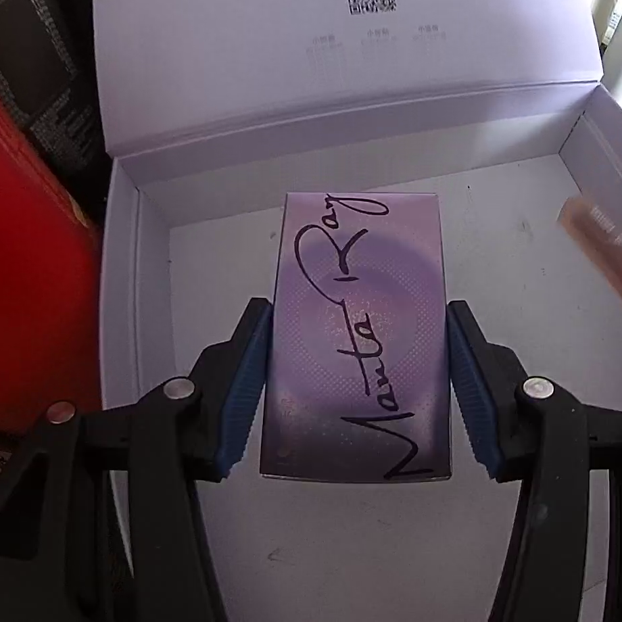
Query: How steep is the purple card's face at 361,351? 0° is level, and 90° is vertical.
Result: 1 deg.
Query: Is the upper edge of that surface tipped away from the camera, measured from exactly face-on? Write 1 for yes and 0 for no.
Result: 1
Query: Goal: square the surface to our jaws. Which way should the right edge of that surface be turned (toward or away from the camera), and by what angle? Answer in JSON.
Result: {"turn": "none", "degrees": 0}
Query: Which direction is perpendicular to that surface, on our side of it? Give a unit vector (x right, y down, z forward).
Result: x=-0.08, y=-0.29, z=-0.95
